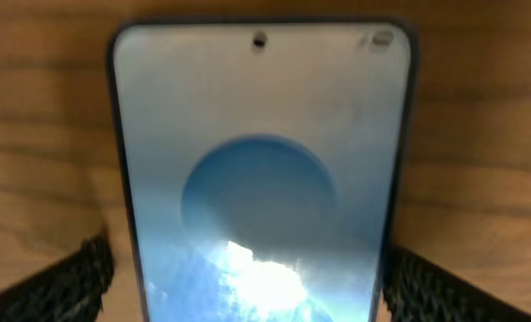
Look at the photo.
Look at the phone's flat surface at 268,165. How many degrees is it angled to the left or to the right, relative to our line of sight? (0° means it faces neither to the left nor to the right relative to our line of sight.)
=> 5 deg right
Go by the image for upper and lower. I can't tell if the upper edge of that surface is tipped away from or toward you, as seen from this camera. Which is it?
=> Toward
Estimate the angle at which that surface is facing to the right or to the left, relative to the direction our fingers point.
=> 1 deg right
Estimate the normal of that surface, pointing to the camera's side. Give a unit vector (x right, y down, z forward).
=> x=0.07, y=0.29, z=-0.95
